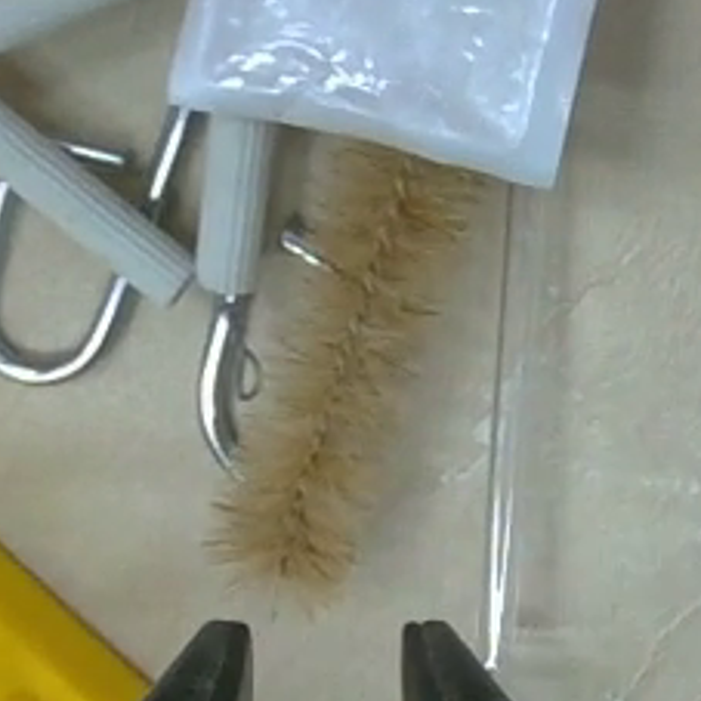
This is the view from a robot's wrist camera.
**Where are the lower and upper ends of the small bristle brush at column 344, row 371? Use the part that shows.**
column 275, row 582 and column 414, row 152

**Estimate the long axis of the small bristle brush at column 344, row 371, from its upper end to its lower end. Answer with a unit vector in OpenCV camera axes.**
x=-0.30, y=0.92, z=0.24

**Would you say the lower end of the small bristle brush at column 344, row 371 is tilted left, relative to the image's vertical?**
Yes

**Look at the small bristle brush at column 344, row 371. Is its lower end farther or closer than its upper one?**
Farther

